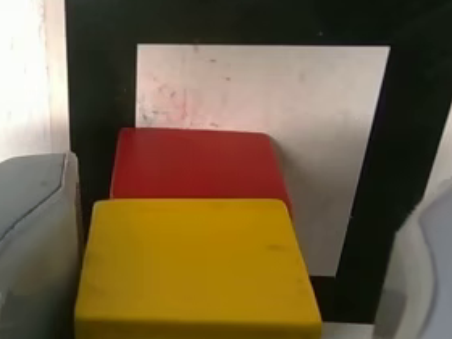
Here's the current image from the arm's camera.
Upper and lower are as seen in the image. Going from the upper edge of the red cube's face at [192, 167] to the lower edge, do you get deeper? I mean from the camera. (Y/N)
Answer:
N
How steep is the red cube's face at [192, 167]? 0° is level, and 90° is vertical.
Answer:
86°
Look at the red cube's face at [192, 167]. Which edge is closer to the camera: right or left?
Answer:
left
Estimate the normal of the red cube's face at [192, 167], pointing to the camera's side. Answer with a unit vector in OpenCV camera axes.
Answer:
x=0.11, y=-0.85, z=-0.52
